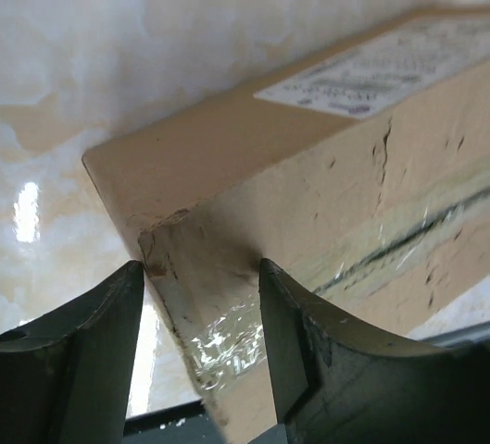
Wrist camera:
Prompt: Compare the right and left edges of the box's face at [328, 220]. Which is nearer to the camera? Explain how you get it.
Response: Normal (right, down, forward): [0.52, 0.38, -0.76]
Result: The left edge

